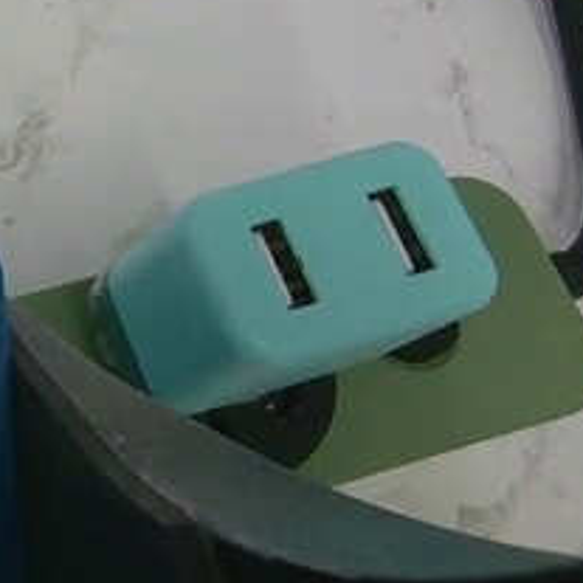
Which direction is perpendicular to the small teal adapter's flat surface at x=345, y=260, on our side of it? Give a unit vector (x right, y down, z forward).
[0.38, -0.29, -0.88]
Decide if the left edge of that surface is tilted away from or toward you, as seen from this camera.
Toward
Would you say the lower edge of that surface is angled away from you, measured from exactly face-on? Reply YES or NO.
NO
